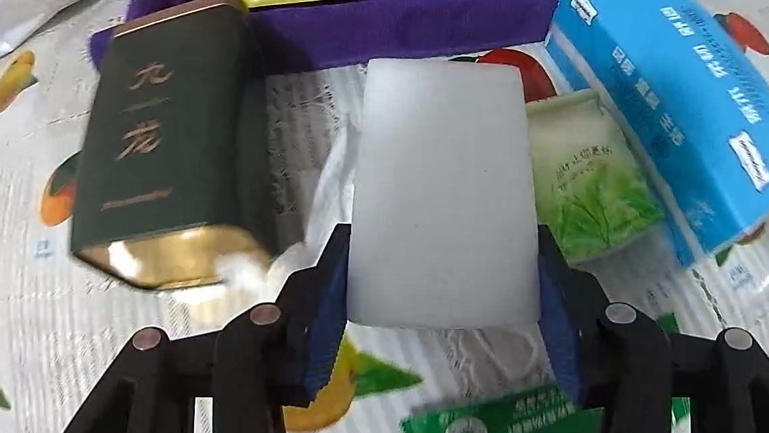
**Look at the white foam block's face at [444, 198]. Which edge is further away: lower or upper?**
the upper edge

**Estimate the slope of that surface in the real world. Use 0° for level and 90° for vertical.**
7 degrees

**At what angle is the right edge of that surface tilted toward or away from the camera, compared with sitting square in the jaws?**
away from the camera by 6 degrees

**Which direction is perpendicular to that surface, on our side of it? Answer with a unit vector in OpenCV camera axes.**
x=0.00, y=-0.27, z=-0.96

